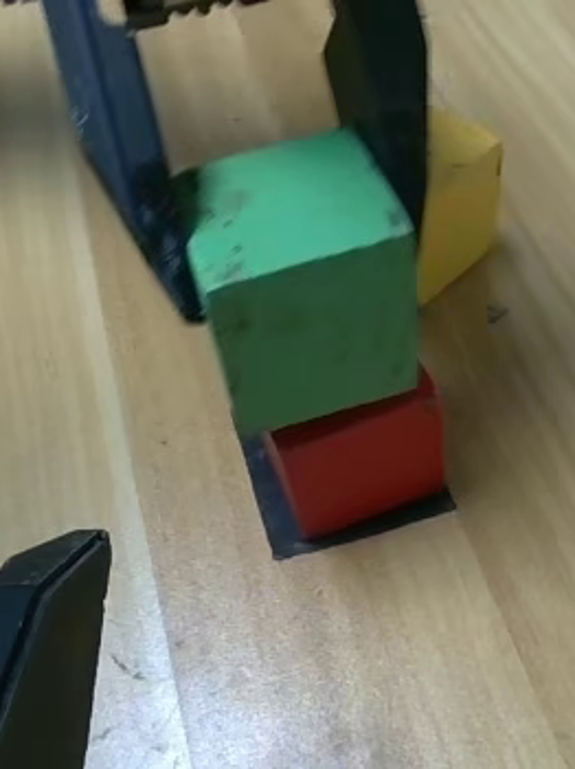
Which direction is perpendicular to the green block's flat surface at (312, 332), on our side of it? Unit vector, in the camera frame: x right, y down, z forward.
x=0.24, y=0.61, z=-0.75
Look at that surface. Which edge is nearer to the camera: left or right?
The left edge.
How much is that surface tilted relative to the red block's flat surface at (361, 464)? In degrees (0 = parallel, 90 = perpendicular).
2 degrees.
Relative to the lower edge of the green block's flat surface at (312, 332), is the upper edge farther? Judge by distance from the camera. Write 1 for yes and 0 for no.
0
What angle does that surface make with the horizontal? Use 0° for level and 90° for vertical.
83 degrees.
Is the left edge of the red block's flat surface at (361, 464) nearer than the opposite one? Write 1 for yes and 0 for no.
1
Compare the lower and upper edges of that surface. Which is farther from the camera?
The lower edge.
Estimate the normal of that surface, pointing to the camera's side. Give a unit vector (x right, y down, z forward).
x=0.28, y=0.62, z=-0.74
